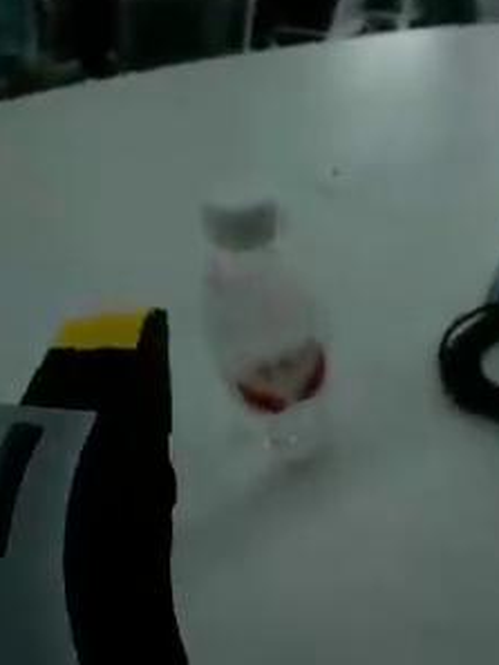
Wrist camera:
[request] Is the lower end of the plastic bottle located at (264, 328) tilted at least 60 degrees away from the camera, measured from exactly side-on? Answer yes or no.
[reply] No.
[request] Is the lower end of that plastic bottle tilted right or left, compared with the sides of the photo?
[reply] Right.
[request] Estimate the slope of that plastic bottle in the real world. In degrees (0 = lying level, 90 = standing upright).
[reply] 82 degrees.
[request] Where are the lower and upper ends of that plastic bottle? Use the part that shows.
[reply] (304, 453) and (235, 200)
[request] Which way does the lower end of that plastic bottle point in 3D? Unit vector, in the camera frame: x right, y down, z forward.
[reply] [0.19, 0.76, 0.62]
